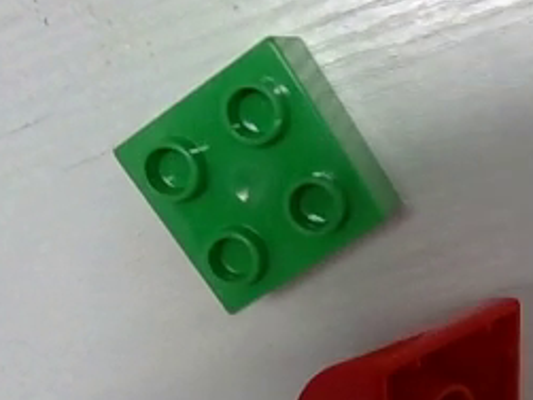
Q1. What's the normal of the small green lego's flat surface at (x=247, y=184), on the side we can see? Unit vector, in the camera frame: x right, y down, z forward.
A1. [-0.24, 0.17, -0.96]

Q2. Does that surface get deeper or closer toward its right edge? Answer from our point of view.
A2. closer

